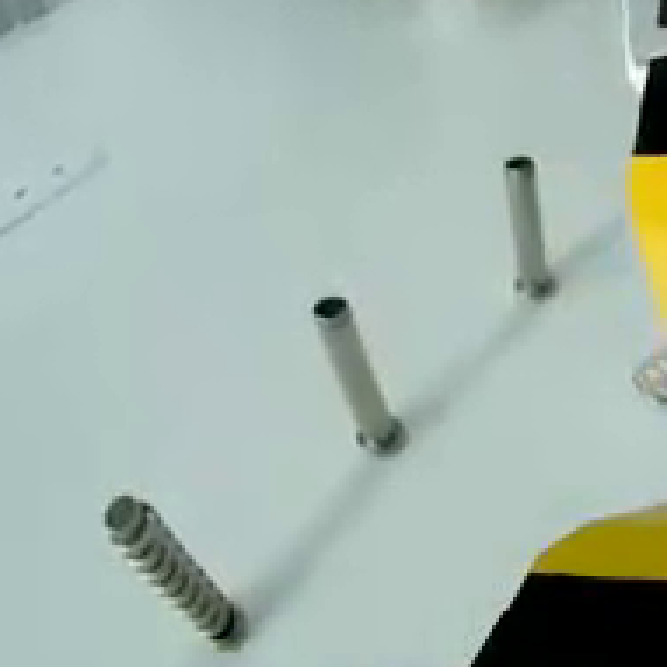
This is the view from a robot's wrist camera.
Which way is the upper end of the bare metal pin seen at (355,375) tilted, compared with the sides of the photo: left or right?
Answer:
left
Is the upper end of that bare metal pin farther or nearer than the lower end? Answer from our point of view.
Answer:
nearer
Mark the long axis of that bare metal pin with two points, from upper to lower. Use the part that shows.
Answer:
(326,297) and (388,452)
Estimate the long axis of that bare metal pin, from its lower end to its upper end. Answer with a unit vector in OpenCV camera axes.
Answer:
[-0.27, -0.73, -0.63]
